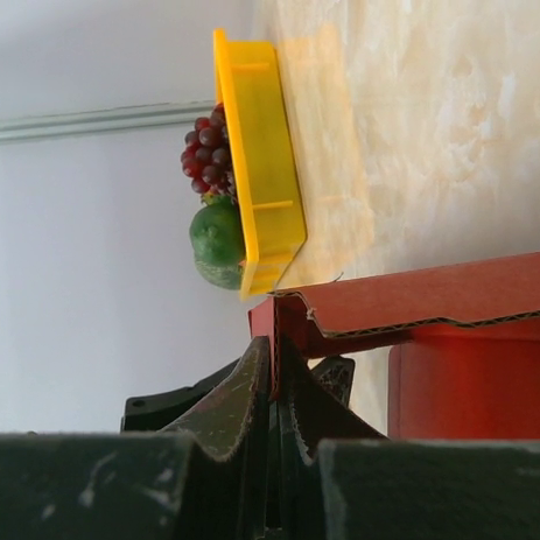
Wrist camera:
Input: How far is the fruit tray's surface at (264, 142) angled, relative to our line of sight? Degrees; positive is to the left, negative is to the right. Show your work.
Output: Normal (right, down, forward): x=0.32, y=-0.21, z=-0.93
Result: -20
